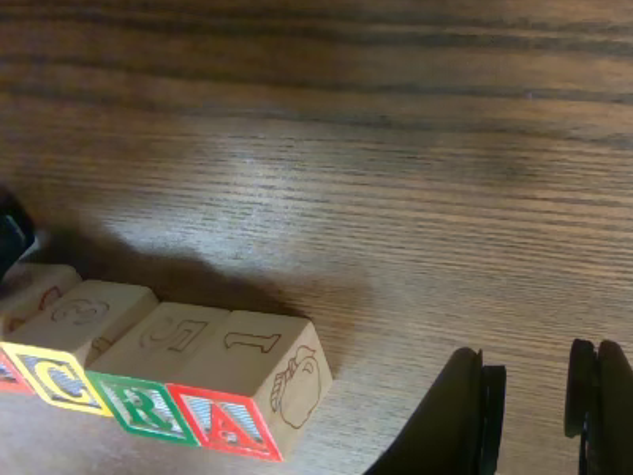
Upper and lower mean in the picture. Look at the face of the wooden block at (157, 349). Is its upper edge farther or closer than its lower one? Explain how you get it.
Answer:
Normal (right, down, forward): x=-0.24, y=-0.83, z=-0.51
Result: Farther.
